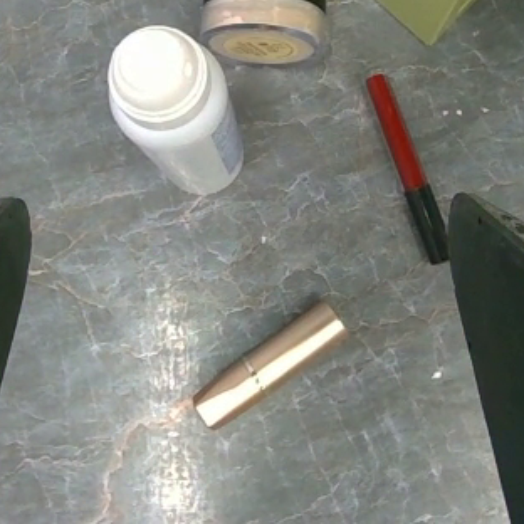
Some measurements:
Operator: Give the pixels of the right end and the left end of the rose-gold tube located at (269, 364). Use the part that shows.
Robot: (336, 313) and (199, 416)
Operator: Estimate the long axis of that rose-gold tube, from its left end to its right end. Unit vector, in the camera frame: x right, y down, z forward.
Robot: x=0.81, y=-0.59, z=0.00
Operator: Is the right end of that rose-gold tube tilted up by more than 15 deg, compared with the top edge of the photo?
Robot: yes
